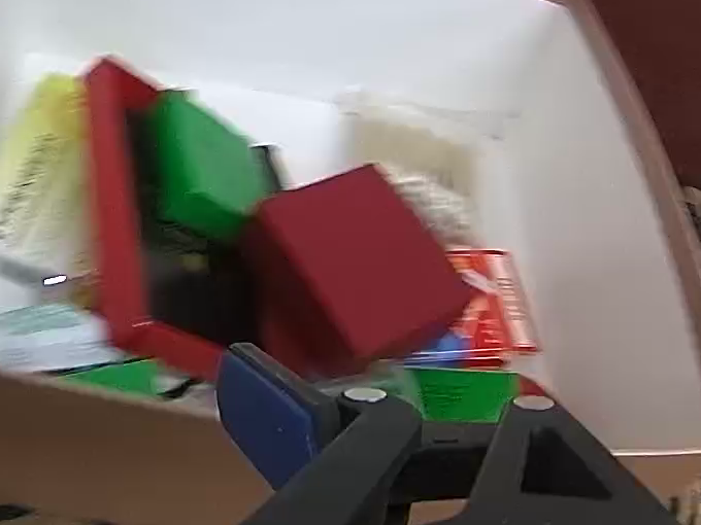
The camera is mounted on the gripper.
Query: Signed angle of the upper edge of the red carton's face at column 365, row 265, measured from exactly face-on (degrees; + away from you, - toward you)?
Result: 37
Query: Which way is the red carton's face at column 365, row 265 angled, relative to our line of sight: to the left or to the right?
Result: to the right
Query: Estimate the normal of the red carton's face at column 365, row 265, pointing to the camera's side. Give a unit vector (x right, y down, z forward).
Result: (0.32, -0.57, -0.76)
